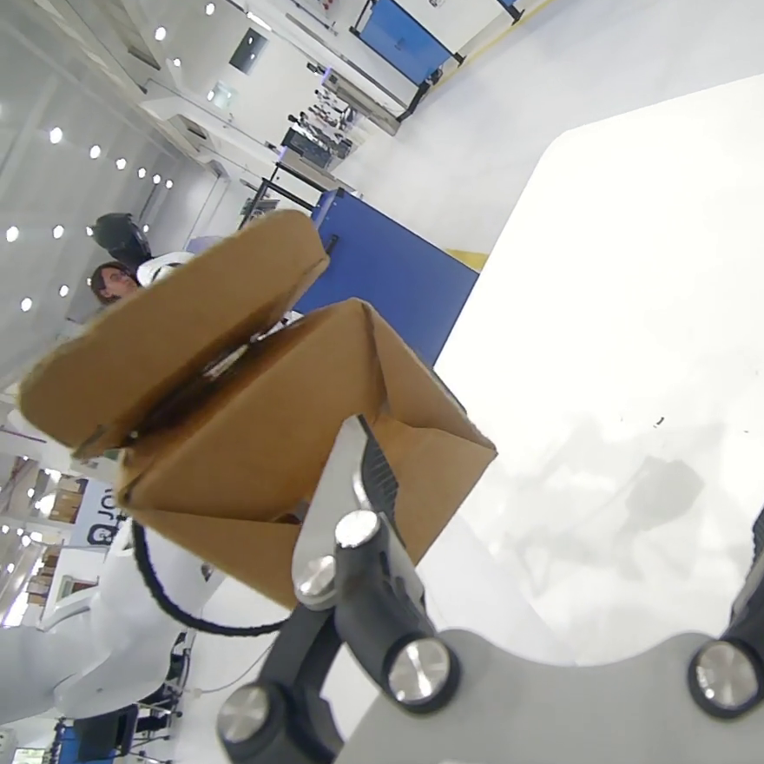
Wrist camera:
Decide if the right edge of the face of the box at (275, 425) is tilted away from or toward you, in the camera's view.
Away from me
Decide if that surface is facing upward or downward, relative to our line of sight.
Downward
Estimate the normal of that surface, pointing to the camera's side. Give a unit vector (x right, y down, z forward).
(0.54, 0.19, -0.82)
